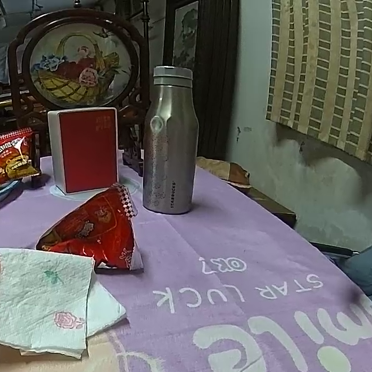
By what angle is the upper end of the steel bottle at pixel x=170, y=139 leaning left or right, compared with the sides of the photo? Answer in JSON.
{"direction": "right", "degrees": 2}
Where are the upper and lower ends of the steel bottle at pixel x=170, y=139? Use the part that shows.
x=171, y=66 and x=165, y=214
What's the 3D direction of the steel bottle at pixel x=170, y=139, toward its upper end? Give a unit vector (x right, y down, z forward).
[0.10, -0.99, -0.13]
